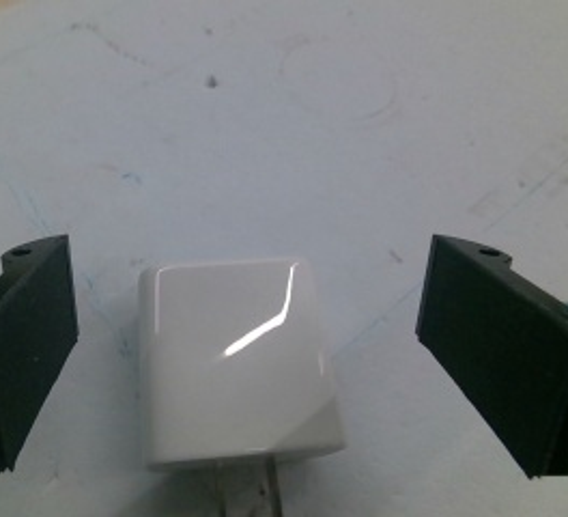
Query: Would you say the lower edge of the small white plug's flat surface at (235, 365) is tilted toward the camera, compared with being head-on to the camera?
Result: yes
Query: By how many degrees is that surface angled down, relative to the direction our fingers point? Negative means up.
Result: -44
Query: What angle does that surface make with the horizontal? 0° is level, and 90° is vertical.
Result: 2 degrees
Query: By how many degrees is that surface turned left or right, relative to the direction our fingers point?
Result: right by 2 degrees
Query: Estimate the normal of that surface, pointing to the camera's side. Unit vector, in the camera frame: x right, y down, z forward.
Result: [0.16, -0.45, -0.88]
